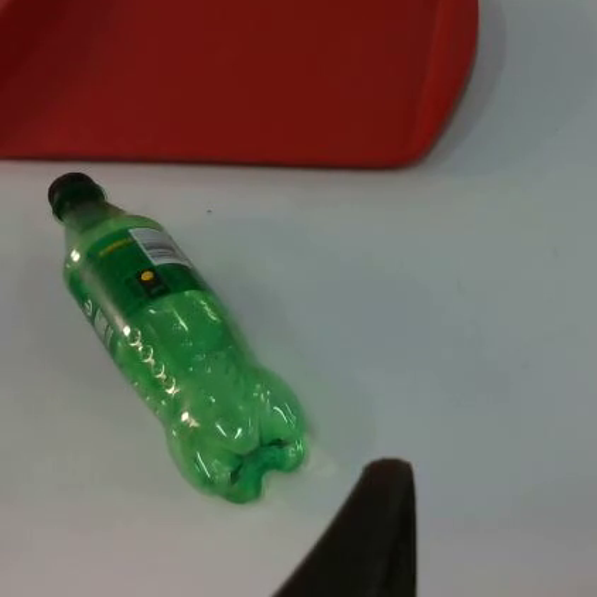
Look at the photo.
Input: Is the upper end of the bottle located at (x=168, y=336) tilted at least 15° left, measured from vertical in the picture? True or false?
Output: True
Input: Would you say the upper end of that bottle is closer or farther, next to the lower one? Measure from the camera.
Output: Farther
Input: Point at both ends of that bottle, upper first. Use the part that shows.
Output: (x=59, y=177) and (x=270, y=487)
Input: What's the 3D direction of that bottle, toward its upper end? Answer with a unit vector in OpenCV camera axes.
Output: (-0.52, -0.66, 0.54)
